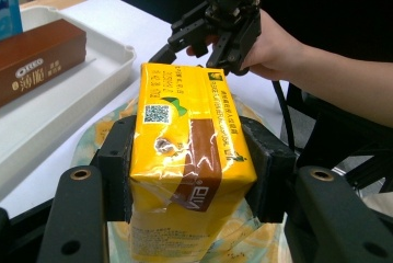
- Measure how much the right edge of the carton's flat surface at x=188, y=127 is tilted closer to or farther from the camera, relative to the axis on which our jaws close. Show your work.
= Normal (right, down, forward): (0.20, -0.65, -0.73)
Line between the fingertips: (0.99, 0.00, 0.15)
Result: farther from the camera by 5 degrees
